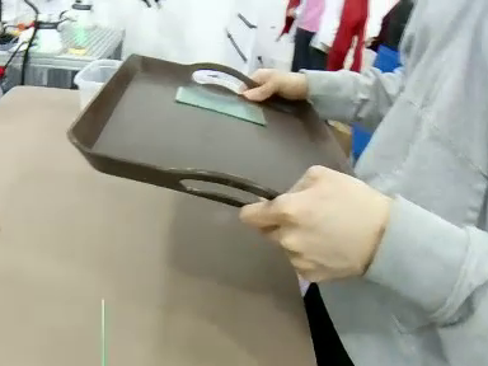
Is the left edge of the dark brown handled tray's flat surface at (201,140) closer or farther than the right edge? Closer.
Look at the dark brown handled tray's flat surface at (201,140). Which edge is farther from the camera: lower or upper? Upper.
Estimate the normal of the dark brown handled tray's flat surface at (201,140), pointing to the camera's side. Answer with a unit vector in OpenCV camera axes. x=0.32, y=-0.84, z=-0.45
